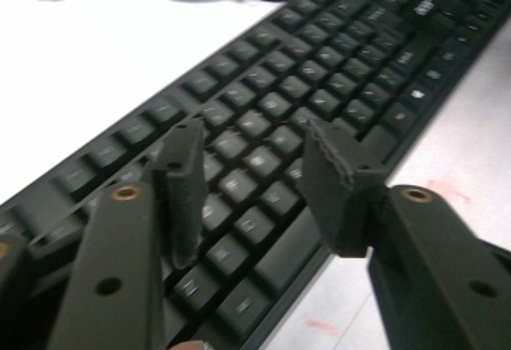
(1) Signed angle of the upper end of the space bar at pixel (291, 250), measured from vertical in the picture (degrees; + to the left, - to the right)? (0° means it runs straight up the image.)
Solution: -36
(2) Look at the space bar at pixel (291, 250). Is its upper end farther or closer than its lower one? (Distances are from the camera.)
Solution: farther
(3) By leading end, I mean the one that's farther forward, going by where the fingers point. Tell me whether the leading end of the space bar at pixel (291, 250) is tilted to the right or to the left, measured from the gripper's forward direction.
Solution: right
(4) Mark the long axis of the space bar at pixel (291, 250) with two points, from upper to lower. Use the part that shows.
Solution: (317, 215) and (265, 287)
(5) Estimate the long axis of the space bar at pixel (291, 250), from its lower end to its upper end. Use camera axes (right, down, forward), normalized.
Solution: (0.60, -0.66, 0.45)
